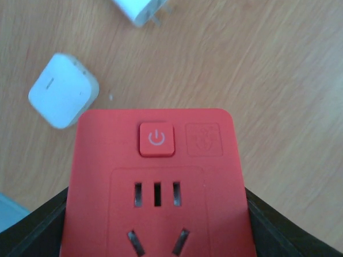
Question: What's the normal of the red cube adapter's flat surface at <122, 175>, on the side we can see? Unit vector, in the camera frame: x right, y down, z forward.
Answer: (0.09, -0.36, -0.93)

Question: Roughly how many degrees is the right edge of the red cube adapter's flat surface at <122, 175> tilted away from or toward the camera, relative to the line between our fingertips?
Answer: away by 2 deg

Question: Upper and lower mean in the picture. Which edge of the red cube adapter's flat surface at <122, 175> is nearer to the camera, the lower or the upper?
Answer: lower

